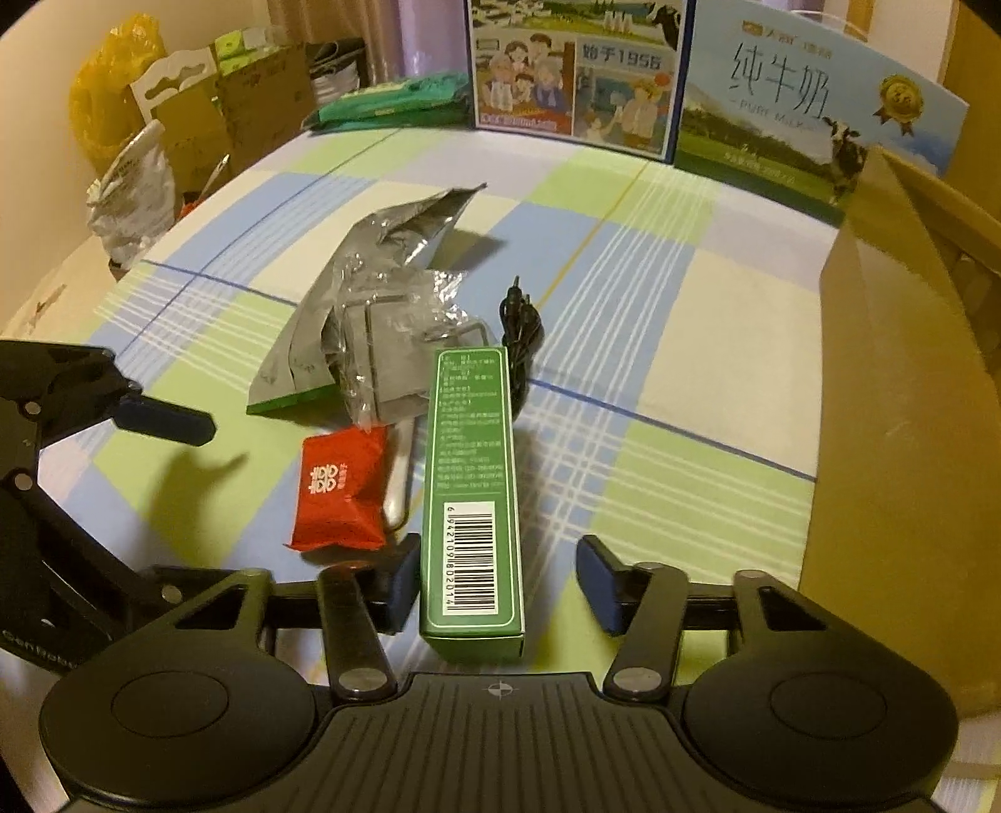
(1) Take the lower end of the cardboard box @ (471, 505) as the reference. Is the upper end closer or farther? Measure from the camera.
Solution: farther
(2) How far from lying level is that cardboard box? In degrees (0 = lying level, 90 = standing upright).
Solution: 2°
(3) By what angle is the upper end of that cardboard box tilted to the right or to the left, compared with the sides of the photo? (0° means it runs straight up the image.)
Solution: 0°
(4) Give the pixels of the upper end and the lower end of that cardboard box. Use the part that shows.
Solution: (473, 346) and (472, 662)
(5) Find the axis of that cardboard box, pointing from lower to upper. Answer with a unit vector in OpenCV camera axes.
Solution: x=-0.03, y=-0.79, z=0.62
